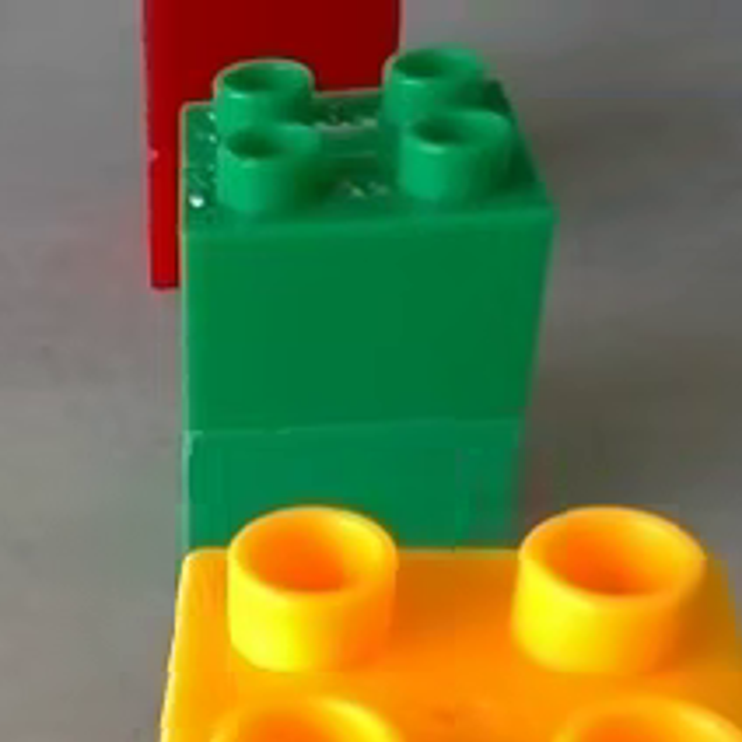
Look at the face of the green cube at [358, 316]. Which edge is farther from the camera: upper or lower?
Lower
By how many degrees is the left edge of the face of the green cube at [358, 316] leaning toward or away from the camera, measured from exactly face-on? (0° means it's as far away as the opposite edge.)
8° toward
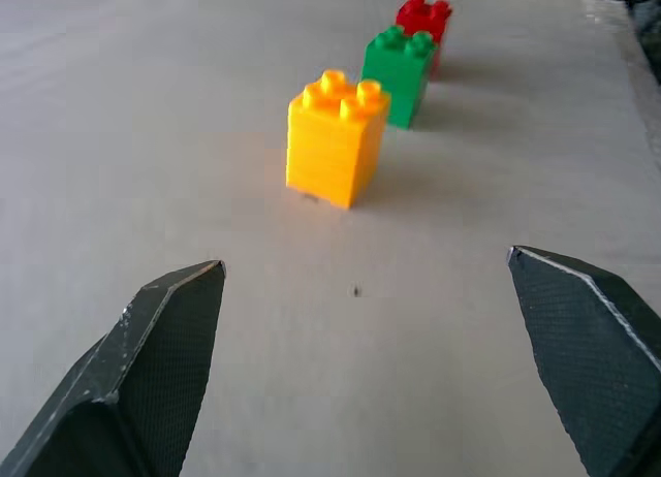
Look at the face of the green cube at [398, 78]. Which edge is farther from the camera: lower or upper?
Lower
